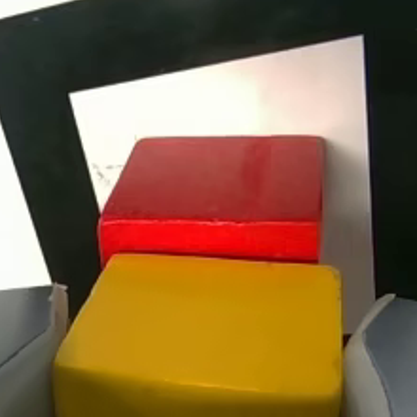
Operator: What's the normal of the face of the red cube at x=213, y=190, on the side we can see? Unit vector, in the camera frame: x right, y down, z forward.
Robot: x=-0.02, y=-0.90, z=-0.44
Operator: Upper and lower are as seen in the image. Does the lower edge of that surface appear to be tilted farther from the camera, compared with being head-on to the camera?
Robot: no
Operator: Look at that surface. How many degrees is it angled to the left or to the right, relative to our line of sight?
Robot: to the left by 2°
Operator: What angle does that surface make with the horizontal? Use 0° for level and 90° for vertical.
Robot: 89°
